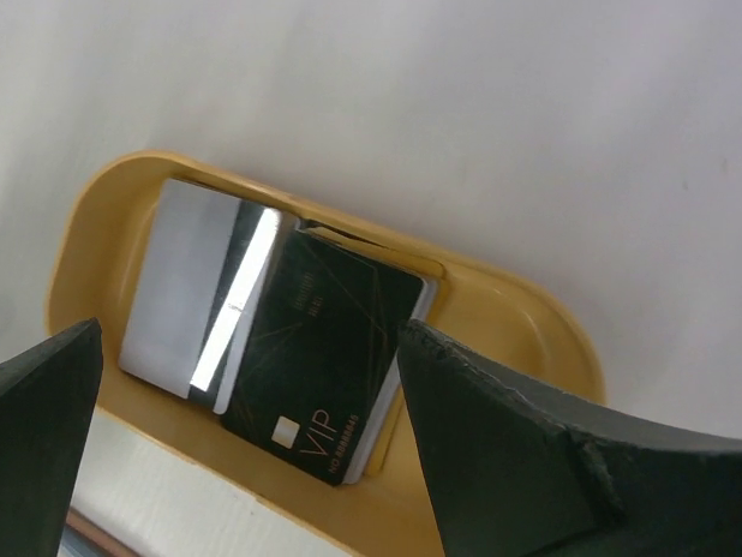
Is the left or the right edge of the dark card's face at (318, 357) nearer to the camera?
right
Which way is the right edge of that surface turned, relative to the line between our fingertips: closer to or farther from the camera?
closer
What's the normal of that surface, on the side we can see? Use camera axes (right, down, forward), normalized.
x=-0.09, y=0.04, z=-1.00
